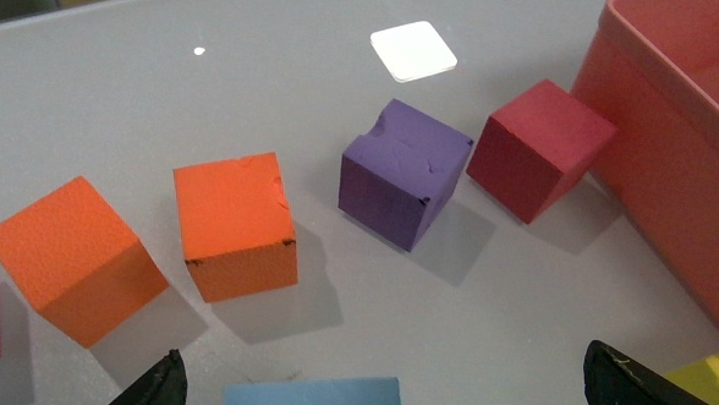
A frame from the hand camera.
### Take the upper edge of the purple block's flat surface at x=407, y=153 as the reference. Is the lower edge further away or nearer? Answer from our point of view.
Nearer

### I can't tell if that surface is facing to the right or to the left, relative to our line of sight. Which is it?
Right

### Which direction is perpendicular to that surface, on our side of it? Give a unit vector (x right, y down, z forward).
(0.08, -0.55, -0.83)

